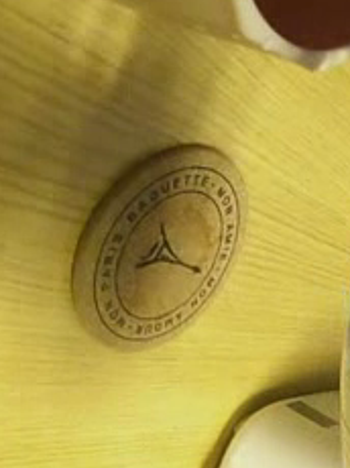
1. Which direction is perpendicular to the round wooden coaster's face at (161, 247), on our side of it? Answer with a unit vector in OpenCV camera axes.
(0.68, 0.34, -0.65)
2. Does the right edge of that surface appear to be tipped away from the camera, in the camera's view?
Yes.
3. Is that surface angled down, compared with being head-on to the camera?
Yes.
